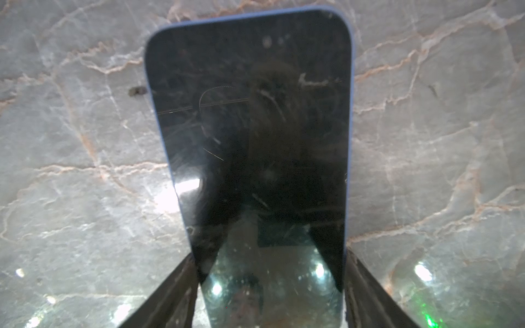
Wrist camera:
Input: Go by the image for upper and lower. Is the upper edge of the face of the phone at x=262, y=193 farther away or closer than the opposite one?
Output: Closer.
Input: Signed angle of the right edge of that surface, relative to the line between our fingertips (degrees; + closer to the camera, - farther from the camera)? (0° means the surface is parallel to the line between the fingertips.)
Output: 1
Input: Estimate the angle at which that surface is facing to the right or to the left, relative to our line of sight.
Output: Left by 2°.
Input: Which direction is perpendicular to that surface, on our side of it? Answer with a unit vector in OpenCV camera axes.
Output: (-0.04, 0.29, -0.96)
